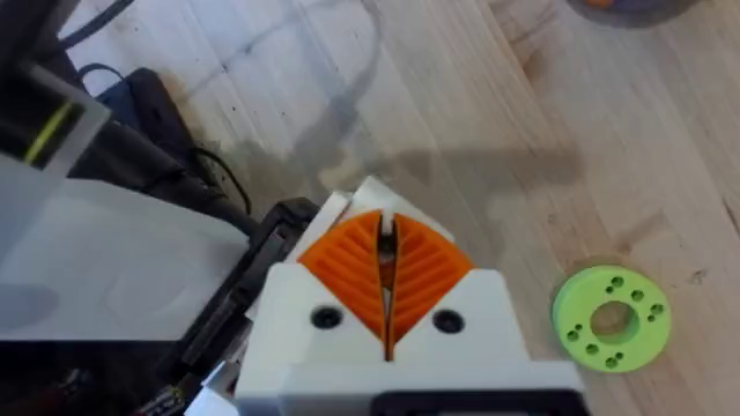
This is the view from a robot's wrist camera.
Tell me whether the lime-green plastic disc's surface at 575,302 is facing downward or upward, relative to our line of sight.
Down
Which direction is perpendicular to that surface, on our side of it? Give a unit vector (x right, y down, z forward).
(-0.15, 0.16, -0.98)
